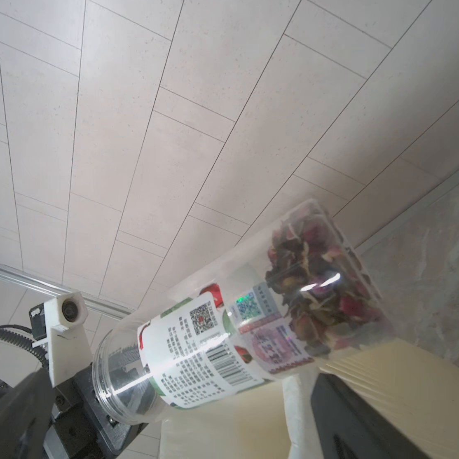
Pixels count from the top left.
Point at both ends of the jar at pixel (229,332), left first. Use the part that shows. (94,388) and (368,275)
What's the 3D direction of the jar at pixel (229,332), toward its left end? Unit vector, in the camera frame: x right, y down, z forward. [-0.81, 0.48, 0.34]
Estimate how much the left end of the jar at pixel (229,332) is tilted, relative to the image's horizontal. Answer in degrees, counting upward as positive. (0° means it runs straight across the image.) -22
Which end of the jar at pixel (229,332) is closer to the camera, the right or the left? right
